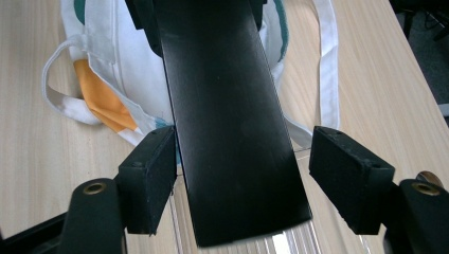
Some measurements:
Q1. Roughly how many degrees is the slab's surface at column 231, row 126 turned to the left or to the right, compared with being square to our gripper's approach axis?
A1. 3° right

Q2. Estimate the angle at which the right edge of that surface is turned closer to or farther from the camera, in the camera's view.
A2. 5° farther

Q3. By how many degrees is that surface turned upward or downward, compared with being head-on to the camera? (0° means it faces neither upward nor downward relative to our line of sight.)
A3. 14° up

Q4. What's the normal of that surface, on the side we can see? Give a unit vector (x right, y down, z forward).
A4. [0.05, -0.24, -0.97]

